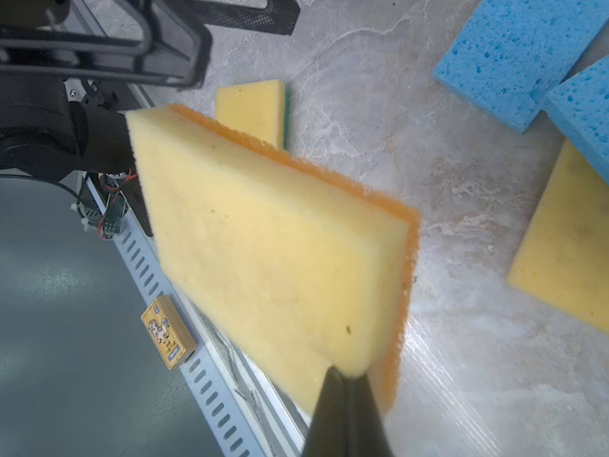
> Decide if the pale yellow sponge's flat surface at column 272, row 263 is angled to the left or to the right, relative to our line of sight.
to the left
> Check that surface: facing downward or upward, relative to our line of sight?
downward
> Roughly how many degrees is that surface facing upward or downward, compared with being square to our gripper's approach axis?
6 degrees upward
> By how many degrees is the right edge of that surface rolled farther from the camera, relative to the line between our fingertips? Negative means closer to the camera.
-35
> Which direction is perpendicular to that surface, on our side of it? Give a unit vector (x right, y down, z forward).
[-0.65, 0.37, -0.66]
